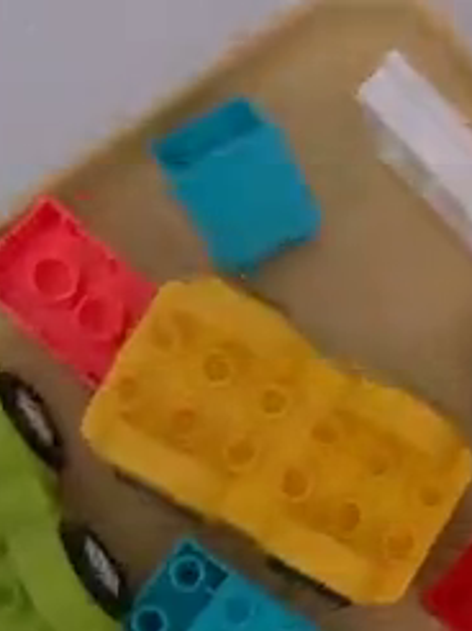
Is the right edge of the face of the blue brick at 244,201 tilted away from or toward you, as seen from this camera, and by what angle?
5° away
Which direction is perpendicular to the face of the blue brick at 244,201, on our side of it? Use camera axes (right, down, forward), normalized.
x=0.08, y=0.21, z=-0.97
